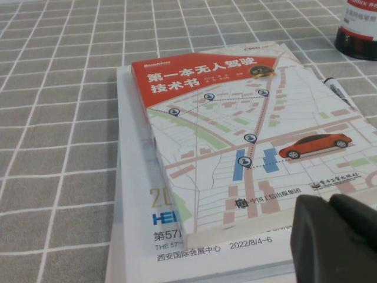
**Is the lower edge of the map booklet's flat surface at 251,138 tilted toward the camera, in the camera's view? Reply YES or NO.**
YES

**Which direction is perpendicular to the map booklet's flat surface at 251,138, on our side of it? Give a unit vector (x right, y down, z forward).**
[-0.05, -0.77, -0.64]

